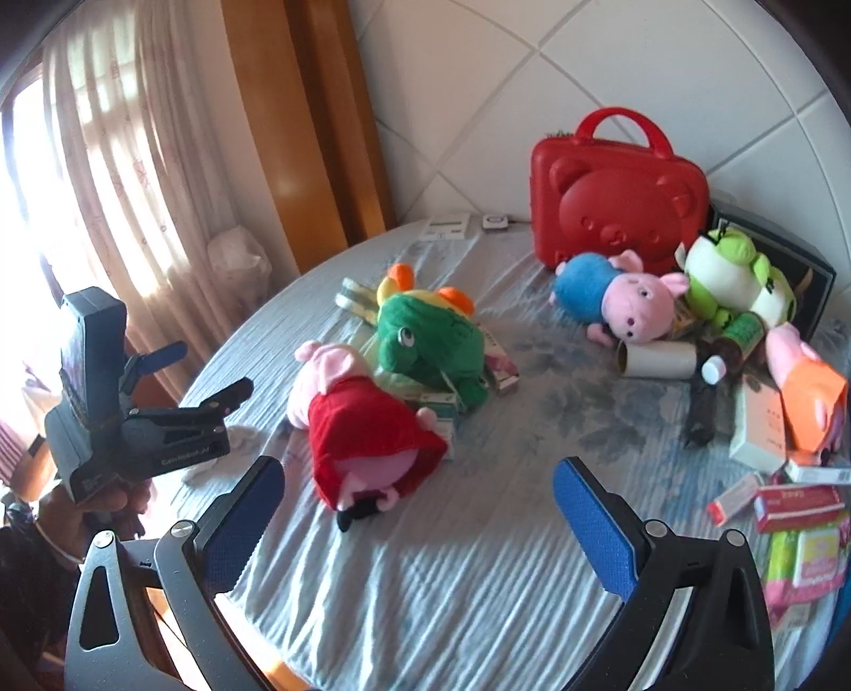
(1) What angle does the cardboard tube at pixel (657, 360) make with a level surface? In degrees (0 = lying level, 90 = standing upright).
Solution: 0 degrees
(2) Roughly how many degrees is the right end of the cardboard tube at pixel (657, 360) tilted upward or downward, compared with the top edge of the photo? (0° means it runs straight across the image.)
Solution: down by 1 degree
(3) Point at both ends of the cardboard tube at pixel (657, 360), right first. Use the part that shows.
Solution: (697, 361) and (616, 360)
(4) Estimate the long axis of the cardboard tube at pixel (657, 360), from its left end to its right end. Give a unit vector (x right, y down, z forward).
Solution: (0.97, 0.00, -0.24)
